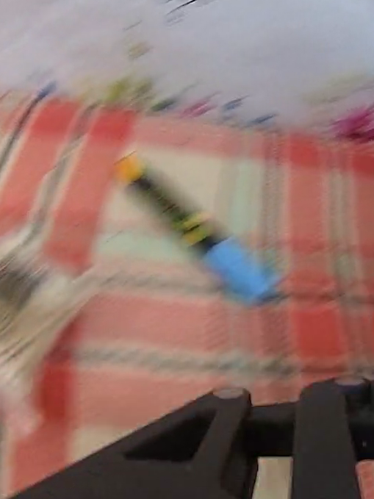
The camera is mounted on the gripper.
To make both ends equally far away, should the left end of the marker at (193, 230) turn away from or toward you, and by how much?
Turn it toward me by 32°
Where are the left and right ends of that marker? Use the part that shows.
(118, 160) and (273, 297)
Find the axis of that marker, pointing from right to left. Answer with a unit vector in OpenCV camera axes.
[-0.66, -0.56, 0.50]
